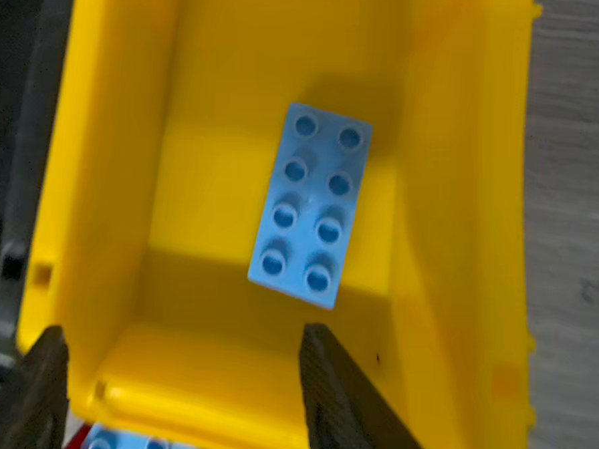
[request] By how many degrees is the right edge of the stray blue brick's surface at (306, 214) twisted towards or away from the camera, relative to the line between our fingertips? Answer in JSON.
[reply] {"direction": "towards", "degrees": 7}
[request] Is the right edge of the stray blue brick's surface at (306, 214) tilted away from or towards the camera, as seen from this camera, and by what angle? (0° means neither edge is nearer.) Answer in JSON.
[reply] {"direction": "away", "degrees": 7}
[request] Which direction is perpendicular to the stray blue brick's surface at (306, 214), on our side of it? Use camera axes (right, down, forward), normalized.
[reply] x=0.11, y=0.10, z=-0.99
